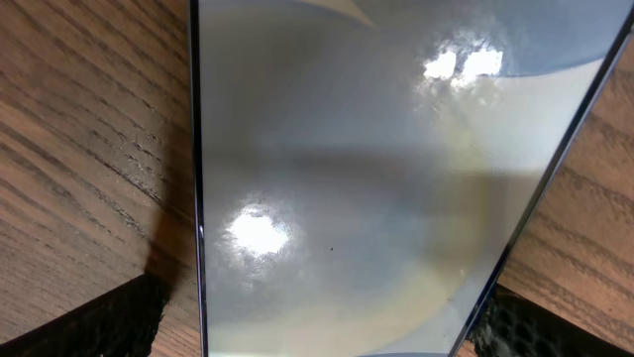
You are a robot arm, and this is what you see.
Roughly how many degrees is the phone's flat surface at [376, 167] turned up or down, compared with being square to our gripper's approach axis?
0 deg

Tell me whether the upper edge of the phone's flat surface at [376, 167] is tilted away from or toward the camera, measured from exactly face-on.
toward

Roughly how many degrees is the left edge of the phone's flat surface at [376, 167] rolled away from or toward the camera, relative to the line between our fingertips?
away by 1 deg

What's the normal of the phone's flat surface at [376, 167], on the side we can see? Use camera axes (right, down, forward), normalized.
[-0.02, 0.45, -0.90]

